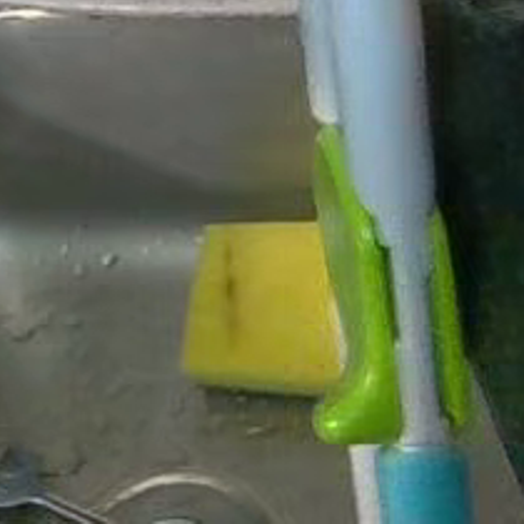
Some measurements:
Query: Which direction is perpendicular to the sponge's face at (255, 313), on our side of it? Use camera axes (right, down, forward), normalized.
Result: (-0.35, -0.44, -0.83)
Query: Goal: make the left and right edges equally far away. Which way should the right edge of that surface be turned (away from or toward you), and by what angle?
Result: Turn it 22 deg away from me
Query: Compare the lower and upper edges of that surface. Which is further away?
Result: The upper edge
